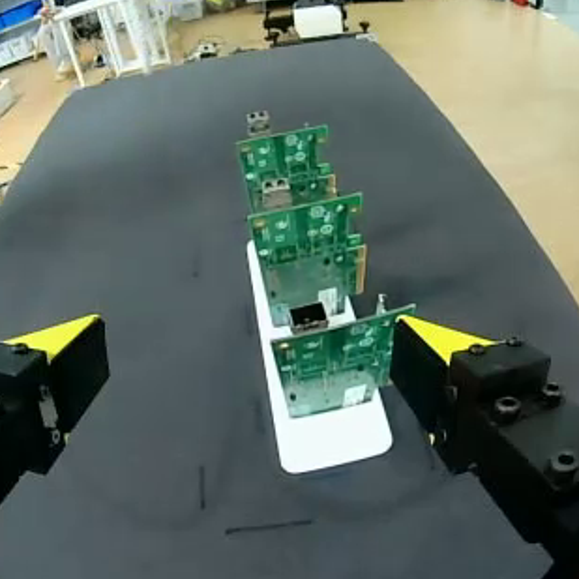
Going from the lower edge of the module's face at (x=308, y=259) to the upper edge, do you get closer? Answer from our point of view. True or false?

true

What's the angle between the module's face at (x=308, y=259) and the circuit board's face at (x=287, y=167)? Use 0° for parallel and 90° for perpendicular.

1 degree

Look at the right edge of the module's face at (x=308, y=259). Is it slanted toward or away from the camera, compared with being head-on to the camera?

away from the camera

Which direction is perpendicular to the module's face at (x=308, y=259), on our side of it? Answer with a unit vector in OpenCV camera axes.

x=0.18, y=0.80, z=-0.58

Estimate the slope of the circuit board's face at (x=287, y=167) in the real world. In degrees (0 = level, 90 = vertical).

89 degrees

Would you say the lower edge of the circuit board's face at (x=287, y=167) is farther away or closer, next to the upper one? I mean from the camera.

farther away

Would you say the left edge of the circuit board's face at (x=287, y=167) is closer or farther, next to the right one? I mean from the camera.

closer

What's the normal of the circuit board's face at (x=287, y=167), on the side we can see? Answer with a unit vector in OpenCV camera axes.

x=0.20, y=0.80, z=-0.57

